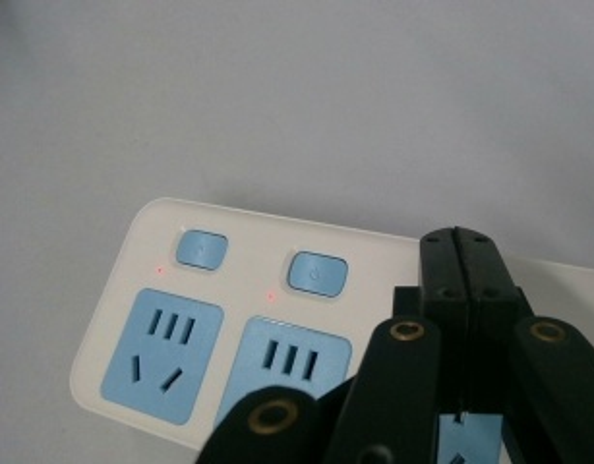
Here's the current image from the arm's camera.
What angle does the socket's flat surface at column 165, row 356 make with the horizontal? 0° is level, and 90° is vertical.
1°
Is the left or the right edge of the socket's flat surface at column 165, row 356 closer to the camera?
right
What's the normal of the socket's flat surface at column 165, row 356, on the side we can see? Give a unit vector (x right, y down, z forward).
(-0.47, -0.30, -0.83)
